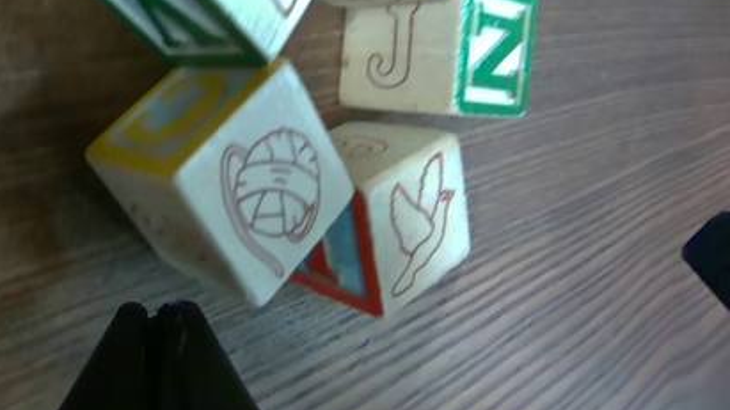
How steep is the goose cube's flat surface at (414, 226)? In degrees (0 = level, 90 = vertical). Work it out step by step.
Normal (right, down, forward): (0.76, 0.19, -0.62)
Up: (0.78, 0.19, -0.60)
Result: 1 degree

